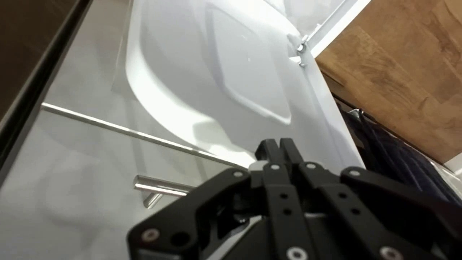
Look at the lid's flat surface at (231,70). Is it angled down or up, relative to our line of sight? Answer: Up.
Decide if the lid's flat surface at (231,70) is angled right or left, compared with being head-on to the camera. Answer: Right.
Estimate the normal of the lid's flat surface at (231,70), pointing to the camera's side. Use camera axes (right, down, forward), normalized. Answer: [0.59, -0.53, -0.61]
